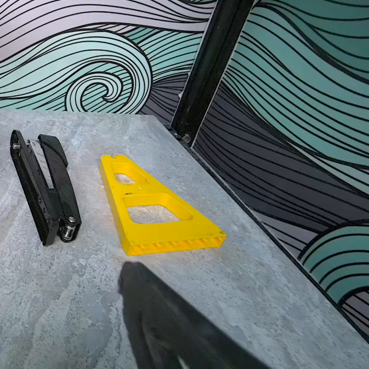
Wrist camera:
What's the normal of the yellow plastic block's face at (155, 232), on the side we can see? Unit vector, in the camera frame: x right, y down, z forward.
(0.37, -0.77, -0.52)
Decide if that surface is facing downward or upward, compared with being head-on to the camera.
up
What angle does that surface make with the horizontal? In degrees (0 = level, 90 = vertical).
2 degrees
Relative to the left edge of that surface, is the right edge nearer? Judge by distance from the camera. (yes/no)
no
